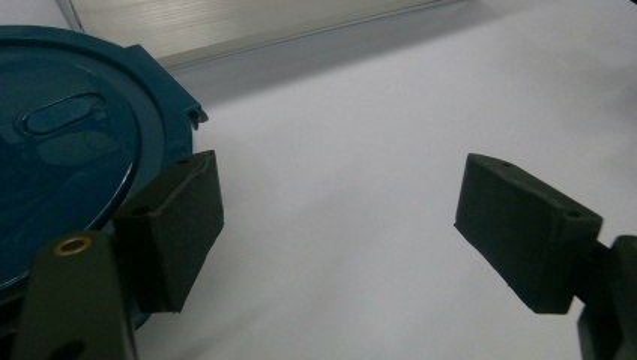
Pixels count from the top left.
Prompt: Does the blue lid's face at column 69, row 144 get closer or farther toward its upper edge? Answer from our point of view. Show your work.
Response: Normal (right, down, forward): (0.17, -0.51, -0.85)
Result: farther

